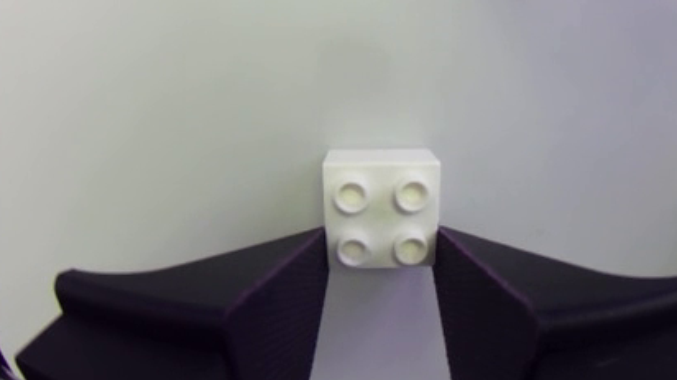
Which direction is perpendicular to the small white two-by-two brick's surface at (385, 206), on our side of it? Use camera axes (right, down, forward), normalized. x=-0.09, y=0.24, z=-0.97
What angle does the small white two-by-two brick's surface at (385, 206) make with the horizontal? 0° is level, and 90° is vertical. 3°
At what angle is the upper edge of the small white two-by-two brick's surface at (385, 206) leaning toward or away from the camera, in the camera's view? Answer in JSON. {"direction": "toward", "degrees": 16}
